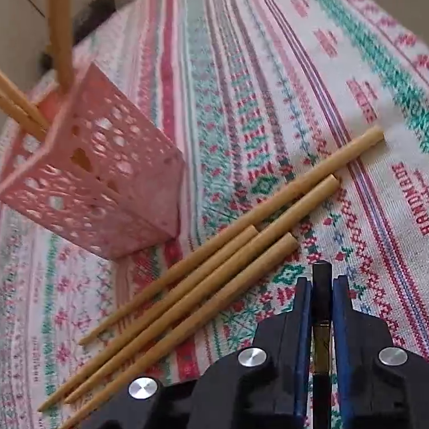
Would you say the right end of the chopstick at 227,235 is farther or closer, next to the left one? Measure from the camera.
Closer

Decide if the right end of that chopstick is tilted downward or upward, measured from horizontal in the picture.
Up

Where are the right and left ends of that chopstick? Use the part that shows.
381,130 and 79,343

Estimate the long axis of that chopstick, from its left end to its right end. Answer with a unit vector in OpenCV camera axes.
x=0.78, y=-0.56, z=-0.28

